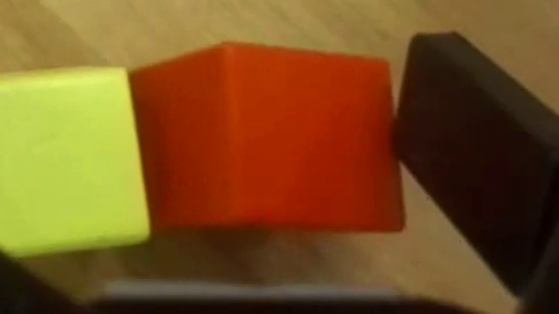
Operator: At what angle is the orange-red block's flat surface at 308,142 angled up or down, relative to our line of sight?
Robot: up by 5°
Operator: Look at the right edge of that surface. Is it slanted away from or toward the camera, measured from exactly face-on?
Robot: away
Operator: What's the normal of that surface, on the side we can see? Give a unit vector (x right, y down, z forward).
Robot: [0.46, -0.06, -0.89]
